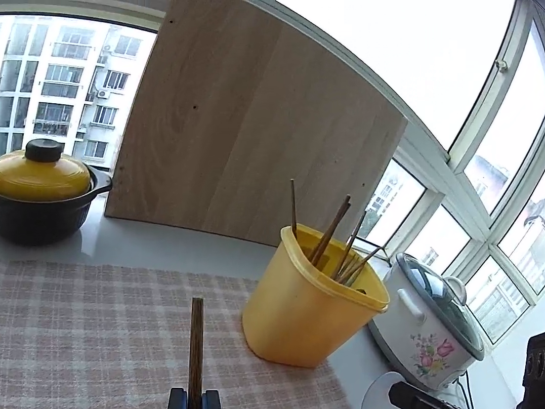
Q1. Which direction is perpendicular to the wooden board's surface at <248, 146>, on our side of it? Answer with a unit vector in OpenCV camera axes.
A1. [0.49, 0.40, -0.77]

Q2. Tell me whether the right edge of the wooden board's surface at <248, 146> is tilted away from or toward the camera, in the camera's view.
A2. away

